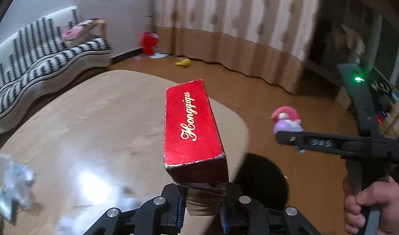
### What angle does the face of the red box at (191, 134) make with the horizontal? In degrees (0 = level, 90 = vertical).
16°

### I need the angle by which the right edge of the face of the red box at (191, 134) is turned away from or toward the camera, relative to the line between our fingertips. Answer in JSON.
{"direction": "toward", "degrees": 10}

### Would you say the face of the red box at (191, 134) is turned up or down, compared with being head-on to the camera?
up

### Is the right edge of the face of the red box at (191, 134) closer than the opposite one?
yes

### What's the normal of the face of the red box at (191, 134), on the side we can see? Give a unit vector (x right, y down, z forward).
[-0.16, -0.70, -0.70]

